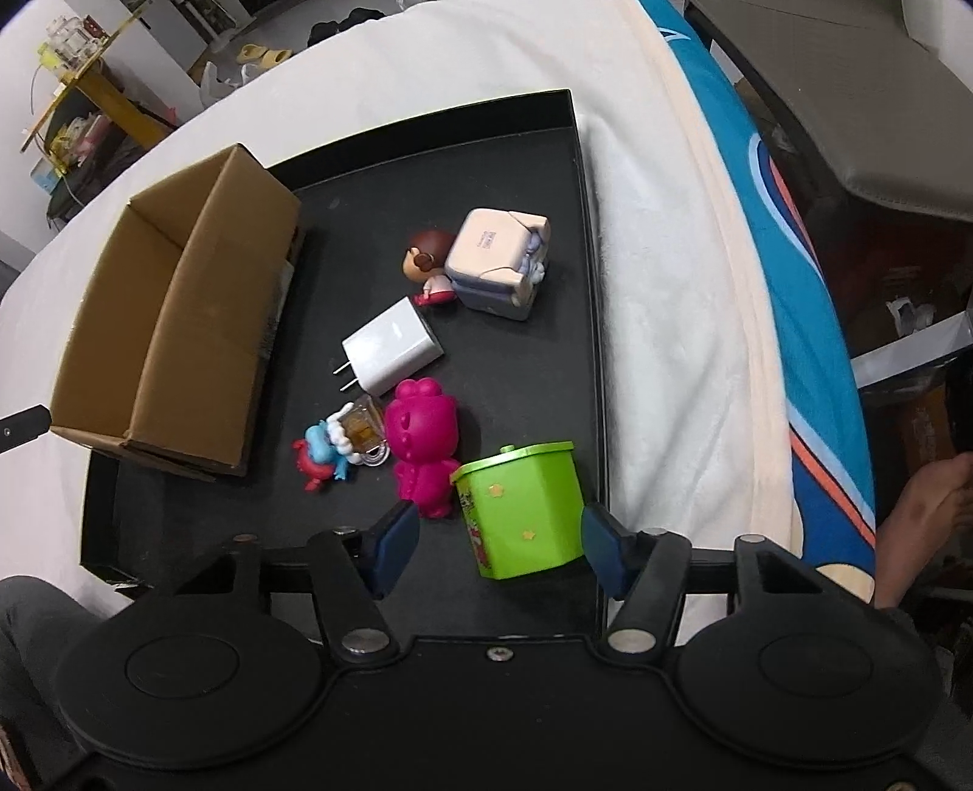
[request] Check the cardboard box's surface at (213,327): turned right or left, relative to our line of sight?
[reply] Right.
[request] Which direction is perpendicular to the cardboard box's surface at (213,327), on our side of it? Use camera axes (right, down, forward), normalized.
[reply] (0.93, -0.02, -0.37)
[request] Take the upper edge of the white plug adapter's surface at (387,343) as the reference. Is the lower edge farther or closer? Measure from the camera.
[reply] Closer.
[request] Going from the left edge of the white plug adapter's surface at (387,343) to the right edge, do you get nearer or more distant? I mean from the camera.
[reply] Nearer.
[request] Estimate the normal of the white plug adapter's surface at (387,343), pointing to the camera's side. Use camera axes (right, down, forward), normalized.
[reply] (-0.26, -0.24, -0.94)
